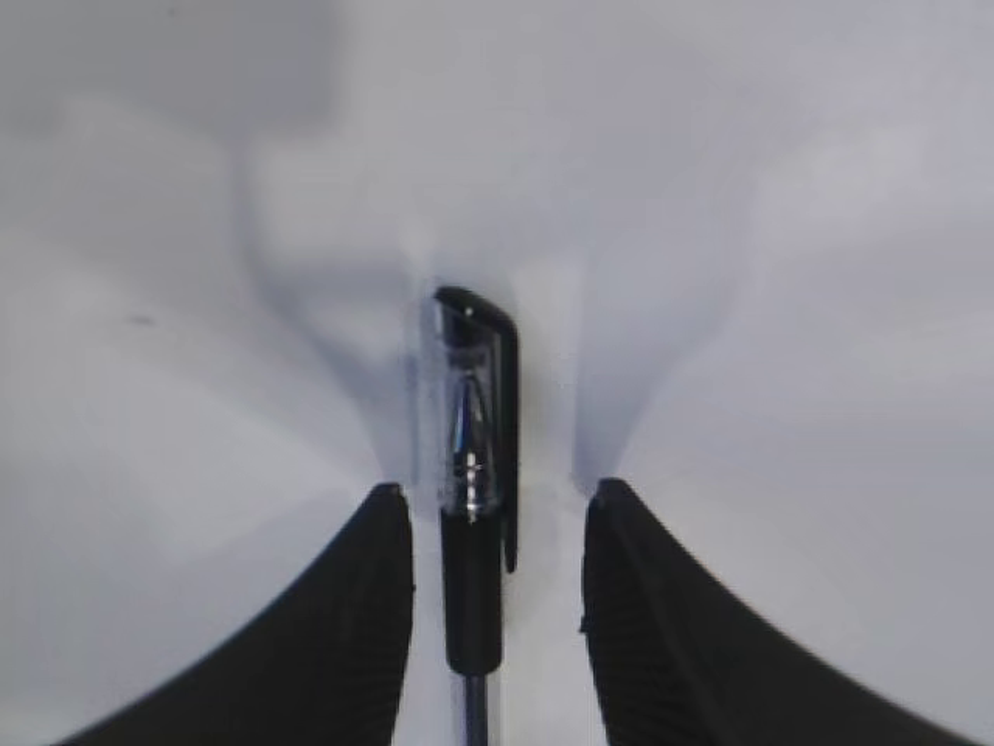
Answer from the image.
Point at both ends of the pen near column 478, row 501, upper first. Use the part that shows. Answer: column 481, row 288 and column 475, row 745
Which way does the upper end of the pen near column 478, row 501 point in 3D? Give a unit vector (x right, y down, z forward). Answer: (0.02, -0.96, -0.27)
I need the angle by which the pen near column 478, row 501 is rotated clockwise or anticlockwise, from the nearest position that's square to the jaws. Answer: clockwise by 1°
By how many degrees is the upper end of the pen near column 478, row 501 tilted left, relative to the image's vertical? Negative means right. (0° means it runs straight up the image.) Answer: -1
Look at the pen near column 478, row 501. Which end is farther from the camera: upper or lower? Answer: lower
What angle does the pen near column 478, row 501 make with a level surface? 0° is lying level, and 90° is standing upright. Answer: 5°
